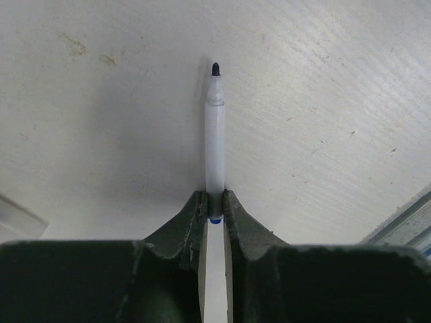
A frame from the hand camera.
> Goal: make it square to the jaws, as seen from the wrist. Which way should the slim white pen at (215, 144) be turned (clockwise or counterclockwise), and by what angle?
0 deg.
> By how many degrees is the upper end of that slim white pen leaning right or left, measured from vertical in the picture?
0 deg.
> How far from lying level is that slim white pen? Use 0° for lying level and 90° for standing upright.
1 deg.
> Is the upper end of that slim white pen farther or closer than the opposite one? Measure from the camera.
Closer.
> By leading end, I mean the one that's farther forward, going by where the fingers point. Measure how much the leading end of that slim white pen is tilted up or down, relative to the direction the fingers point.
Up by 71 deg.
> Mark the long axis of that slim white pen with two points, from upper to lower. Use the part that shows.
(215, 62) and (214, 223)
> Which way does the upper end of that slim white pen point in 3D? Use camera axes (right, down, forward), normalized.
(0.00, -0.86, -0.51)
